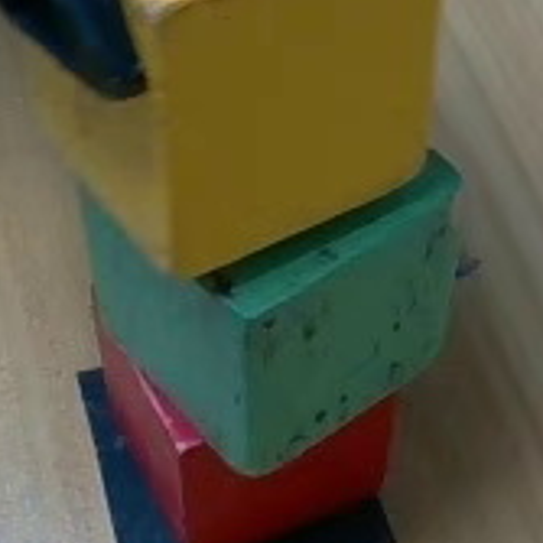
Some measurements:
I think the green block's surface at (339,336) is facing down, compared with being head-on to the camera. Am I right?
yes
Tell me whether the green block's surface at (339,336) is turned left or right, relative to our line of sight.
right
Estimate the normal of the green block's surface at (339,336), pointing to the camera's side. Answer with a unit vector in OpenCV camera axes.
x=0.60, y=0.52, z=-0.61
